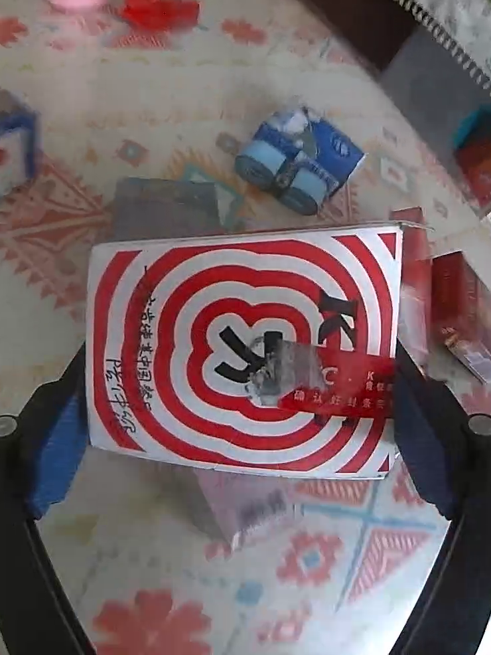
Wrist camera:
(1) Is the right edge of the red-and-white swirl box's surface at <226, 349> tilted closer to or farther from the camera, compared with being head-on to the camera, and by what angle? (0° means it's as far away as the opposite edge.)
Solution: 5° closer.
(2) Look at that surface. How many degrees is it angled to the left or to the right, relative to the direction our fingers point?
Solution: 4° left.
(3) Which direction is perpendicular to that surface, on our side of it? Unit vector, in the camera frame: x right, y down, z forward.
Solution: x=-0.05, y=-0.02, z=-1.00
